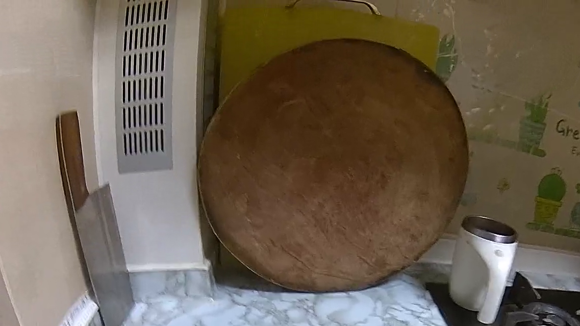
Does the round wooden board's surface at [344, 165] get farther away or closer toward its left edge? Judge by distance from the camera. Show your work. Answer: Normal (right, down, forward): [0.13, 0.23, -0.96]
Result: Closer.
